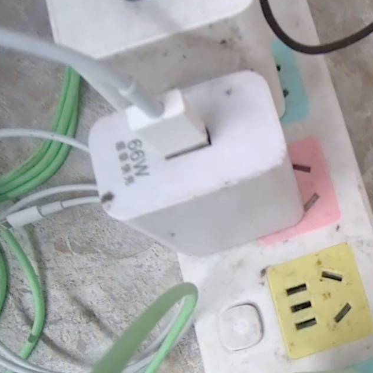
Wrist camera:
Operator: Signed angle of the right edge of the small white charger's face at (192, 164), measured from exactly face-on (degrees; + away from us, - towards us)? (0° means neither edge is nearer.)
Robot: -23
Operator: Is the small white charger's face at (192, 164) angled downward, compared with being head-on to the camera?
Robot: No
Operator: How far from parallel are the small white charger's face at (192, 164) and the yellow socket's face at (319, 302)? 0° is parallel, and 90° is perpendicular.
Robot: 2 deg
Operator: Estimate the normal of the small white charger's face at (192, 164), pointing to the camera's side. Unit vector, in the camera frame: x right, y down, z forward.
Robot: (-0.37, -0.33, -0.87)
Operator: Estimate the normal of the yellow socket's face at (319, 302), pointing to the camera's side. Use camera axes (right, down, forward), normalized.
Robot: (-0.40, -0.31, -0.87)
